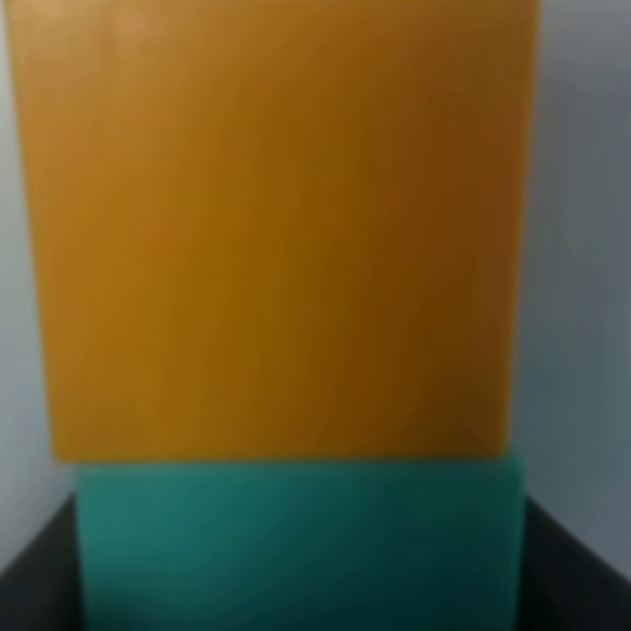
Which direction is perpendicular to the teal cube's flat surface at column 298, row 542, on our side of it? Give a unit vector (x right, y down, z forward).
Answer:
[0.05, 0.34, -0.94]
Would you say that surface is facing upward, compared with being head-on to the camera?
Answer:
No
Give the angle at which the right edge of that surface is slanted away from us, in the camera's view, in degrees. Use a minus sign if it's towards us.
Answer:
2
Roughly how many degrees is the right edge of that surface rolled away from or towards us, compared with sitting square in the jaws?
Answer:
3° towards us
